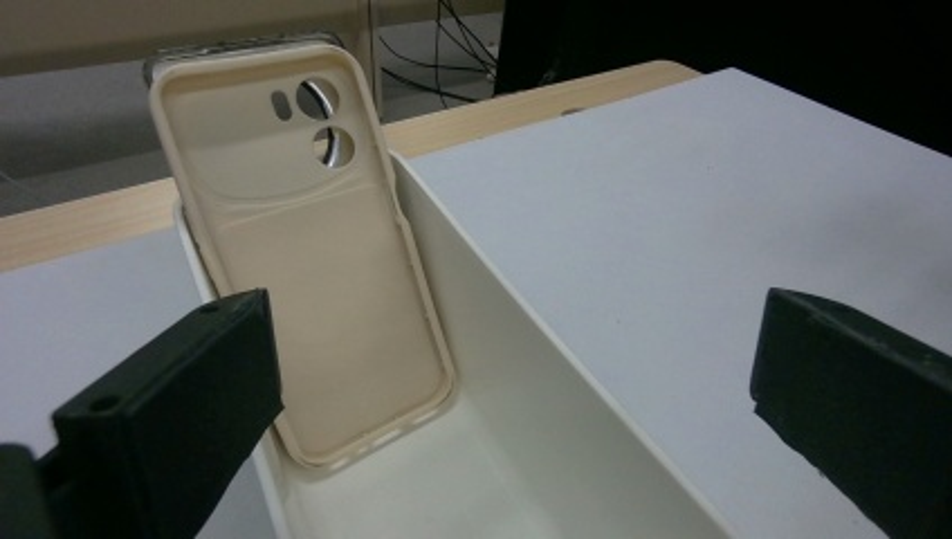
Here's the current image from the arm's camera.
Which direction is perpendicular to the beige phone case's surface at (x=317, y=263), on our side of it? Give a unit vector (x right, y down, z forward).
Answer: x=0.47, y=0.05, z=-0.88
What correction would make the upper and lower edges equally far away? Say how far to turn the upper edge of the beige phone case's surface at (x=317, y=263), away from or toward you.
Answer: turn it away from me by 2 deg
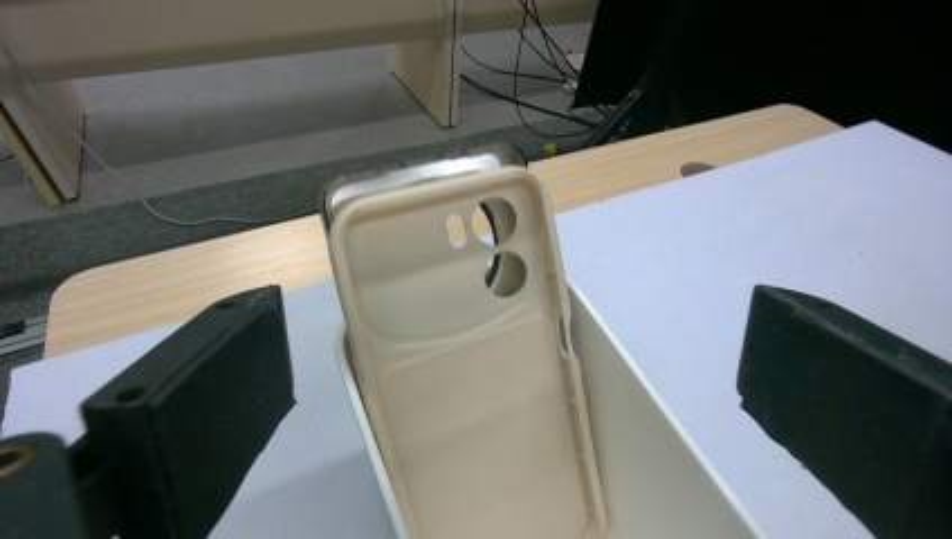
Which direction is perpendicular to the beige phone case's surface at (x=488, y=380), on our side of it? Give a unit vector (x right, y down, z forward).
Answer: x=0.37, y=0.09, z=-0.92
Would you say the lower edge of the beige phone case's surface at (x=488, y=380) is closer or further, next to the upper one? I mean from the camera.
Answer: further
